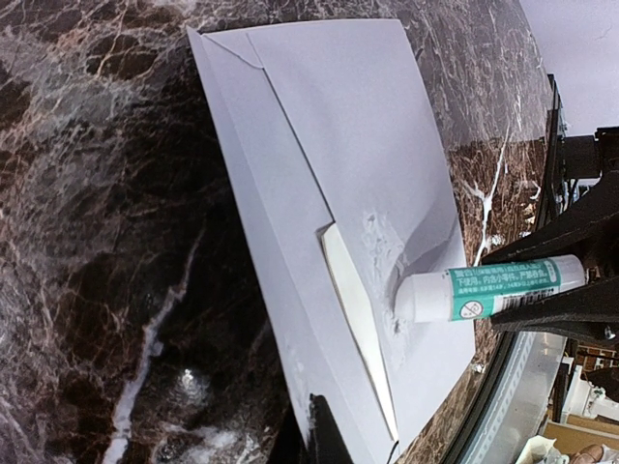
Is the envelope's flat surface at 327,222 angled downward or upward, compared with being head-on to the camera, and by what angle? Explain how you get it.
Normal (right, down, forward): x=0.61, y=0.03, z=-0.79
Result: 1 deg downward
